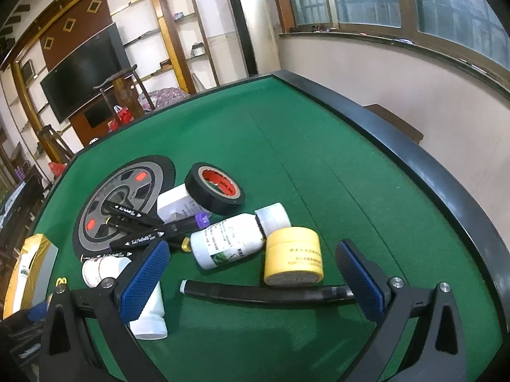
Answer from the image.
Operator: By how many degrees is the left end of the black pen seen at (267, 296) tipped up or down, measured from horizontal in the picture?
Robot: 2° up
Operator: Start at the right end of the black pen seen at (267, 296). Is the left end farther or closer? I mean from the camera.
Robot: farther
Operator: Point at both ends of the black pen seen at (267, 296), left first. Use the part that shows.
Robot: (180, 285) and (354, 292)
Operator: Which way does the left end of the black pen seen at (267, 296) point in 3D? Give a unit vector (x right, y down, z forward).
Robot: x=-0.97, y=0.05, z=0.22
